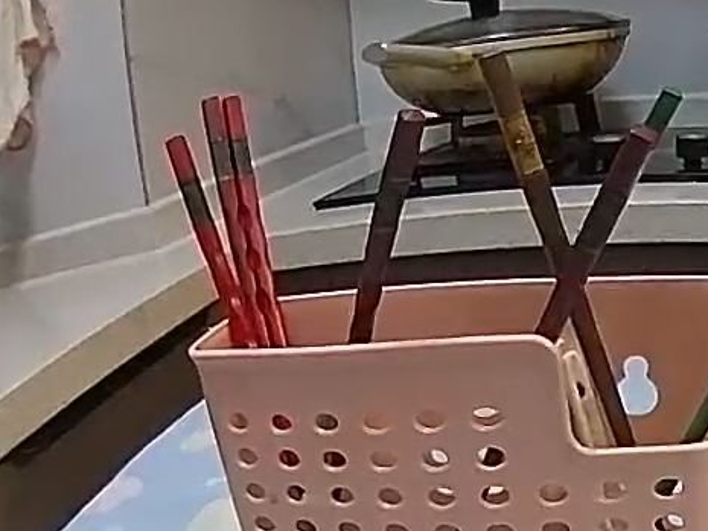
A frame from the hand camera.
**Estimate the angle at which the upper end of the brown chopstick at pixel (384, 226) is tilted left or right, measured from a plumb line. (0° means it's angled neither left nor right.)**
Right by 18 degrees

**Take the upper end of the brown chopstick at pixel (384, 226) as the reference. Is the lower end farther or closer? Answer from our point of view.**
Farther

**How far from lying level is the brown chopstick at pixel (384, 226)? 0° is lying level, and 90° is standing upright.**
62 degrees

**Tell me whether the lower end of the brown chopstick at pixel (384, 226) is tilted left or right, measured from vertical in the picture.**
Left

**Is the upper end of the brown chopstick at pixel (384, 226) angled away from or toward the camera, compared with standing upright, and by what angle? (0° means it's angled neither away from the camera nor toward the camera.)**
Toward by 23 degrees

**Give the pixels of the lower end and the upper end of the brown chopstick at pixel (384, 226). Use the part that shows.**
(358, 343) and (414, 109)

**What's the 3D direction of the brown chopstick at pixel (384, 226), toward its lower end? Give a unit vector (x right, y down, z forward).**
x=-0.13, y=0.80, z=0.58

